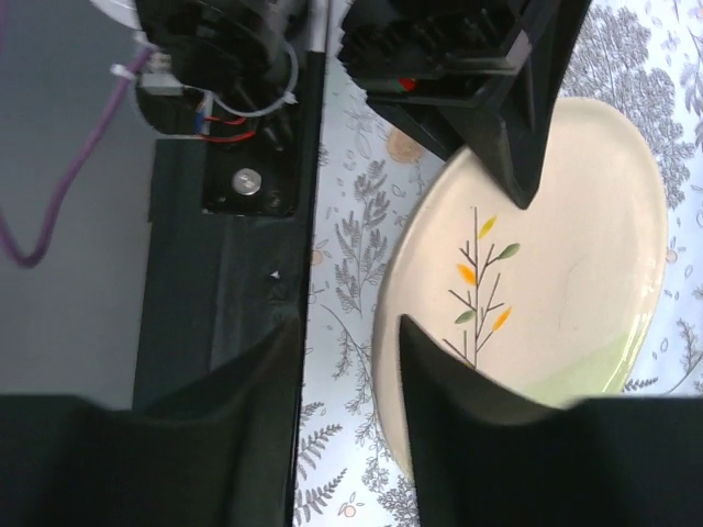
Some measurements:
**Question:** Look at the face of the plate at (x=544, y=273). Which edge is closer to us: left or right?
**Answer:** left

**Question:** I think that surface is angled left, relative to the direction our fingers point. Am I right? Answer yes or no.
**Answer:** no

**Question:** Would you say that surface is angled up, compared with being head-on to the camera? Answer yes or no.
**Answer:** no

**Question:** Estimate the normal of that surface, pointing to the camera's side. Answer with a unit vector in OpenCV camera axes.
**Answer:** x=0.43, y=0.22, z=-0.87

